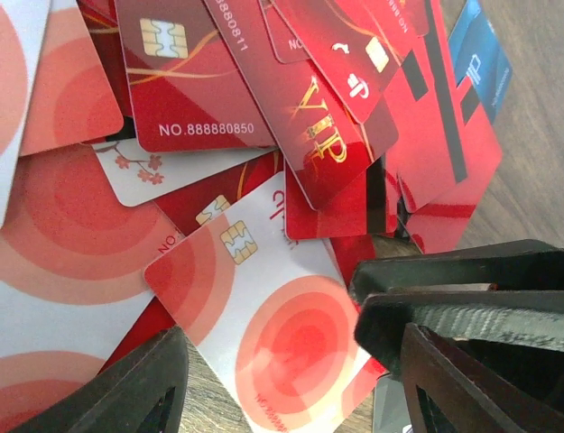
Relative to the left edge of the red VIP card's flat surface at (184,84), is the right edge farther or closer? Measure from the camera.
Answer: farther
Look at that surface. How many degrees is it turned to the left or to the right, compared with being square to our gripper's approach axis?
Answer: 38° to the right
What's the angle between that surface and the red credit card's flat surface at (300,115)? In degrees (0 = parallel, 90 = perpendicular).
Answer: 2°
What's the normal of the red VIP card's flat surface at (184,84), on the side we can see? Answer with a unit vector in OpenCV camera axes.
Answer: x=0.56, y=0.01, z=-0.83
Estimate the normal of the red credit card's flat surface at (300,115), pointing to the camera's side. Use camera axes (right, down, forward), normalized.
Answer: x=0.56, y=0.04, z=-0.83
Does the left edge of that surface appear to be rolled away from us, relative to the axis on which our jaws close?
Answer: no
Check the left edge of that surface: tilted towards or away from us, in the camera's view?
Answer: towards us
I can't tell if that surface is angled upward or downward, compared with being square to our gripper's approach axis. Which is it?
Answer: upward
